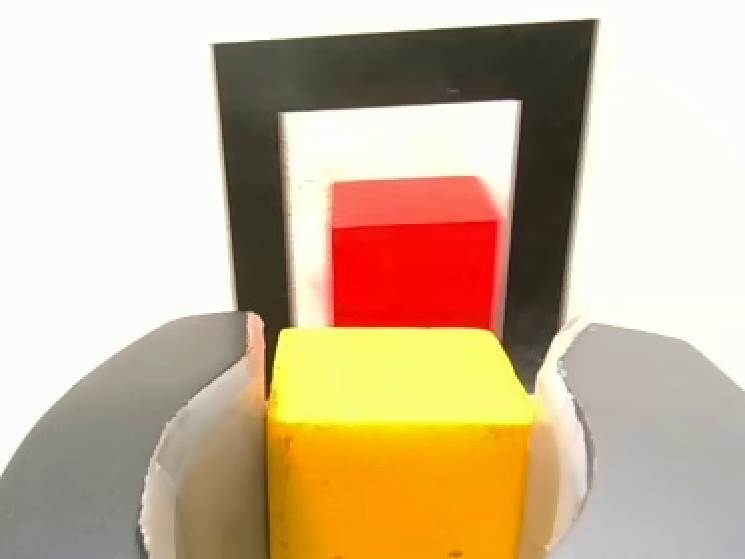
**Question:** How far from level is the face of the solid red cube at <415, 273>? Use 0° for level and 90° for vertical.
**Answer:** 2°

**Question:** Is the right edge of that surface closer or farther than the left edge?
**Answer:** Farther

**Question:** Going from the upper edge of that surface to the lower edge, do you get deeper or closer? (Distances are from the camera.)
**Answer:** Deeper

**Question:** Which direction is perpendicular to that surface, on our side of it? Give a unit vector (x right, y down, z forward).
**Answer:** x=0.09, y=0.36, z=-0.93

